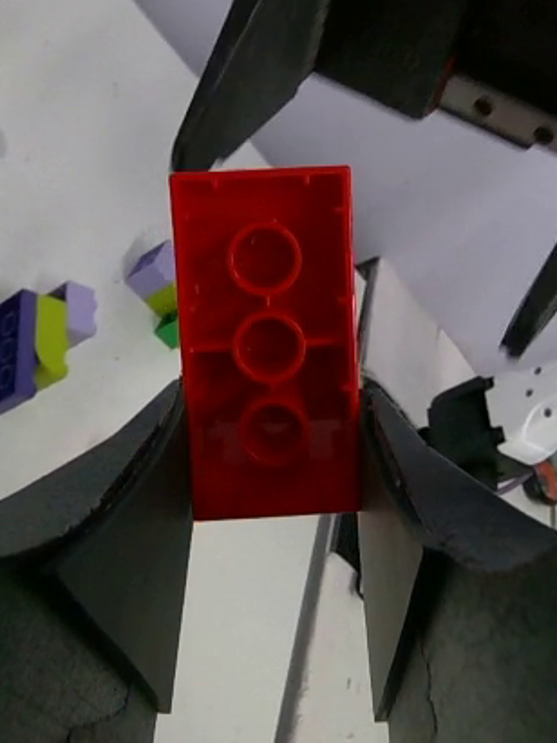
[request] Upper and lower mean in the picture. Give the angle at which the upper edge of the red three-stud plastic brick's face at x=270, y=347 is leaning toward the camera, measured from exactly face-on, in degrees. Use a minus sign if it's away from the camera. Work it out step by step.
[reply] Normal (right, down, forward): (-0.03, 0.14, -0.99)
Result: 6
